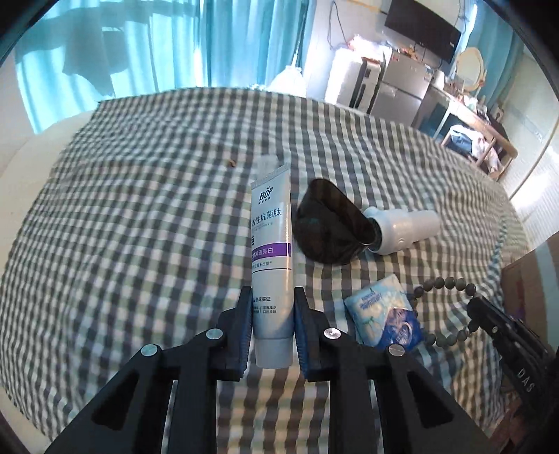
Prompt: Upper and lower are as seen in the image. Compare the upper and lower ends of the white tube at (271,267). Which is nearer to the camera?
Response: Lower.

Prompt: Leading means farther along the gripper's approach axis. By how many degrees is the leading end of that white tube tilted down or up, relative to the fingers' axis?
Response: 57 degrees up.

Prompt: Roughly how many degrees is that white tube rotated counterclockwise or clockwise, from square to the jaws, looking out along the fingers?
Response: 0 degrees.

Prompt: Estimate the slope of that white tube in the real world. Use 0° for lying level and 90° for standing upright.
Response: 9 degrees.

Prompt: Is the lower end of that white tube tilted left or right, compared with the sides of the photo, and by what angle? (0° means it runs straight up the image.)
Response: 0 degrees.

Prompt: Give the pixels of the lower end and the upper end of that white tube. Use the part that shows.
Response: (271,368) and (270,164)

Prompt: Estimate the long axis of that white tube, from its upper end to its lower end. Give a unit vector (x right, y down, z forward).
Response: (0.02, 0.94, -0.35)

